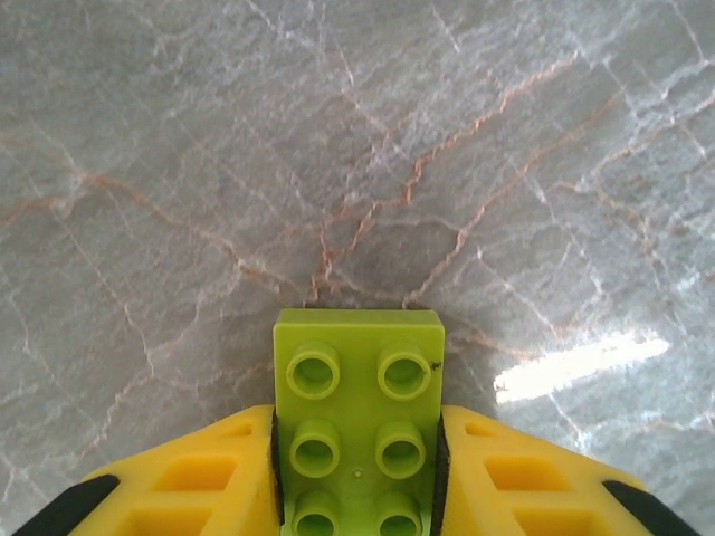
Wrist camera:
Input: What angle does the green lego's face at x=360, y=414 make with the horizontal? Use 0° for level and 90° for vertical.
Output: 2 degrees.
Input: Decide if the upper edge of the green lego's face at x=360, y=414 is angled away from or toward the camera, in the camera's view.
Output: Toward.
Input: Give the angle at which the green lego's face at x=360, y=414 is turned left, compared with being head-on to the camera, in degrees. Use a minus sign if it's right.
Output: 0
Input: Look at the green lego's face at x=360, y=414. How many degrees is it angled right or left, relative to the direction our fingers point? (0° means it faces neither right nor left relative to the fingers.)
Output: 0 degrees.
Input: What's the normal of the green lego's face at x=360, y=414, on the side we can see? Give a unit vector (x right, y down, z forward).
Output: [-0.01, 0.16, -0.99]
